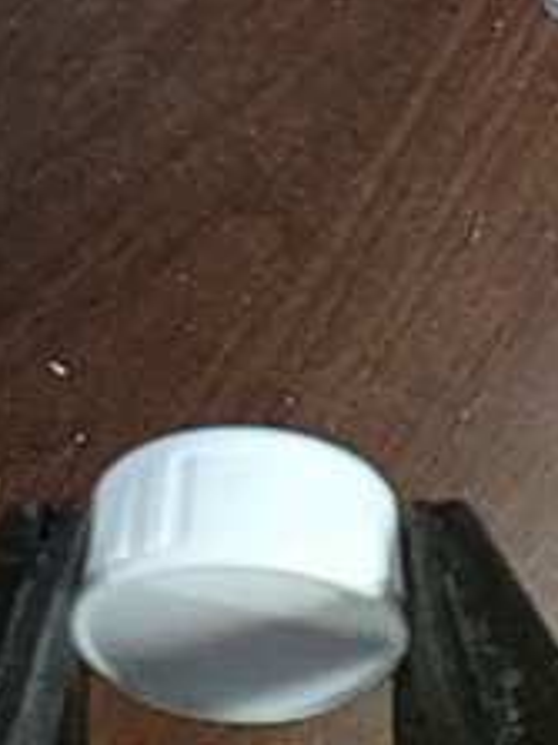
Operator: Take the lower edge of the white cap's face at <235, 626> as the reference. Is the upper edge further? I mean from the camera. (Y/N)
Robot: N
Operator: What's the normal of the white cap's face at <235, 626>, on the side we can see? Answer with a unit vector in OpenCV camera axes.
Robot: x=-0.04, y=0.71, z=-0.71
